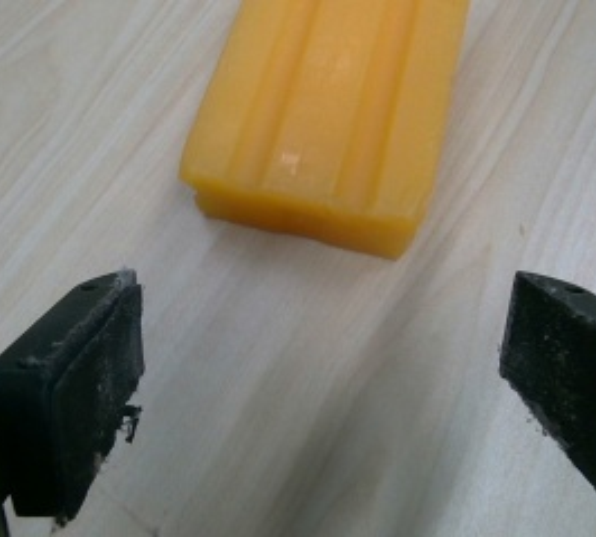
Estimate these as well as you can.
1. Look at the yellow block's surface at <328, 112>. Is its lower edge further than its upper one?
Nope.
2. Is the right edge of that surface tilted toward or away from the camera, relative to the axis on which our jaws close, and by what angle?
Toward the camera by 4°.
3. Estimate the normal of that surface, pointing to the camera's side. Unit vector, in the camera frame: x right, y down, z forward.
[-0.04, -0.30, -0.95]
